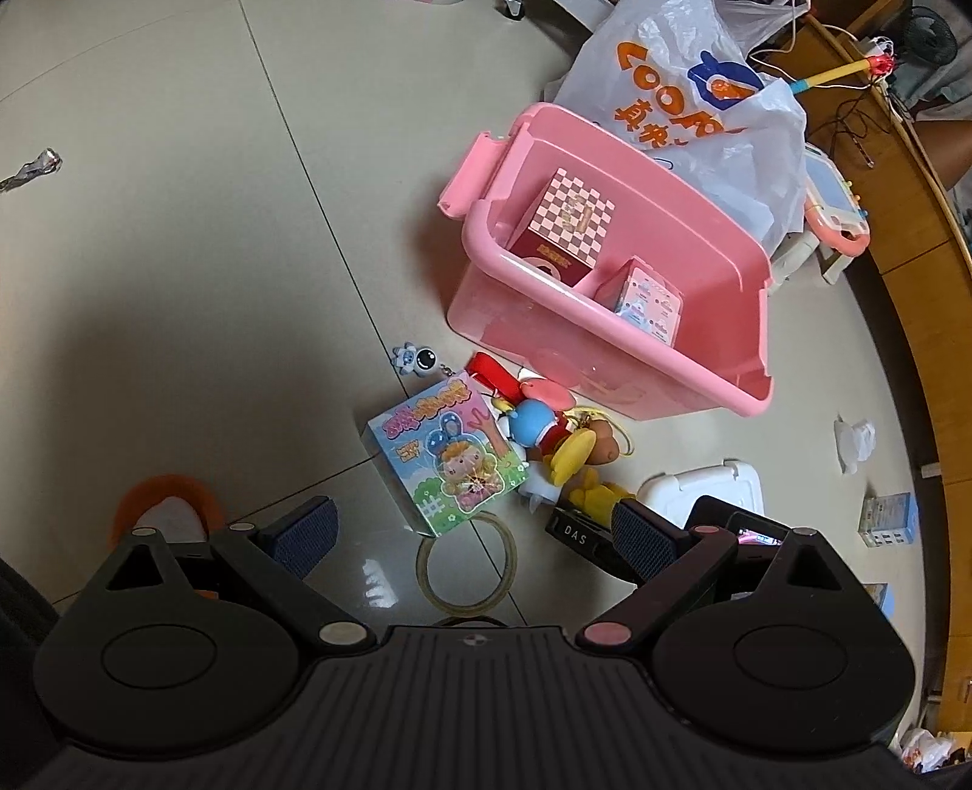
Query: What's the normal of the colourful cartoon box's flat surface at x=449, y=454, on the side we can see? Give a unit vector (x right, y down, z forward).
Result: (0.33, -0.24, -0.91)
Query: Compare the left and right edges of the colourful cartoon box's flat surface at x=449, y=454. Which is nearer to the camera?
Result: left
